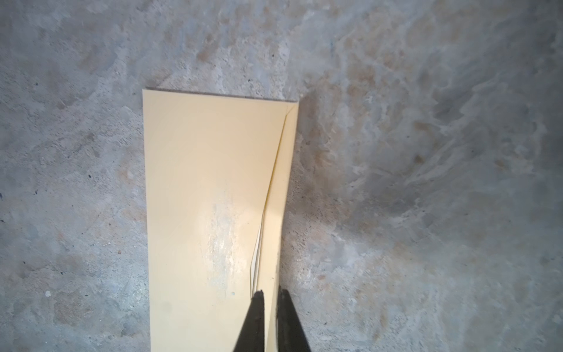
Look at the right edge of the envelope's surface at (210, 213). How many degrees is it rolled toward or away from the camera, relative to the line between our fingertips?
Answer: toward the camera by 13°
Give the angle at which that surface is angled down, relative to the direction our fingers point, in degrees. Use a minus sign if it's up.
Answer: -15
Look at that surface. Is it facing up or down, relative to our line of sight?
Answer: down
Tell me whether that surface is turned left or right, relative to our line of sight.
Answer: left
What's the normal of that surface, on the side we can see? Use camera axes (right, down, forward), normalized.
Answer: x=-0.17, y=0.13, z=-0.98
